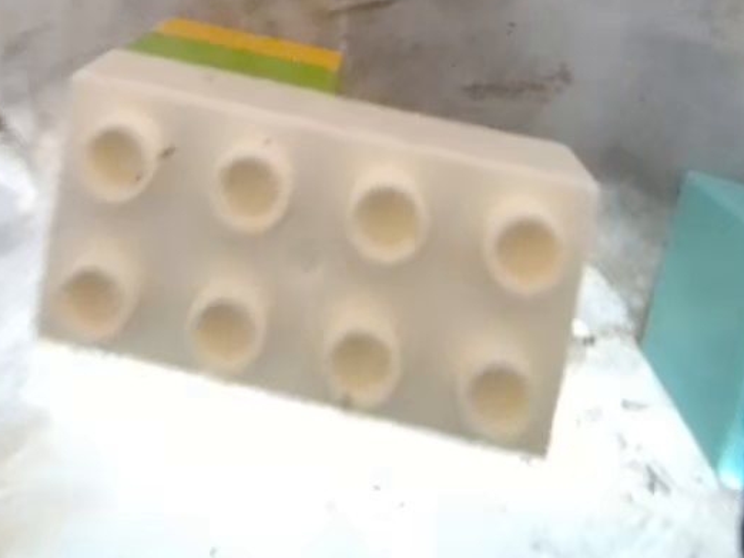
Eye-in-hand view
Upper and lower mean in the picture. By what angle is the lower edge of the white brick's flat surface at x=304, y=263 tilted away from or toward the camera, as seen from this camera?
18° away

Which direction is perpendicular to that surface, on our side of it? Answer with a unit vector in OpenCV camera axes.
[0.03, 0.32, -0.95]

